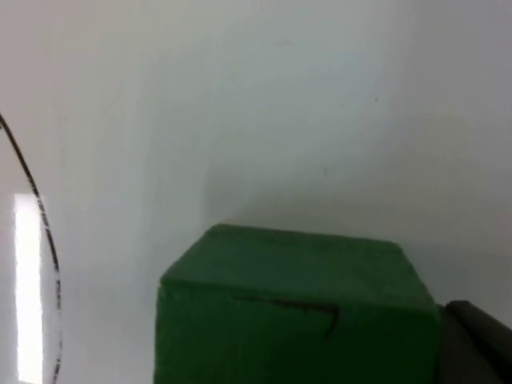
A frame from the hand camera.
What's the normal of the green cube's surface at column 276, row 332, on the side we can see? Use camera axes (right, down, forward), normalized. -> [-0.22, 0.13, -0.97]
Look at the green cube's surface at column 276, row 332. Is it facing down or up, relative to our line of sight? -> Down.
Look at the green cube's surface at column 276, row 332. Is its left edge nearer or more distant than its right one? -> More distant.
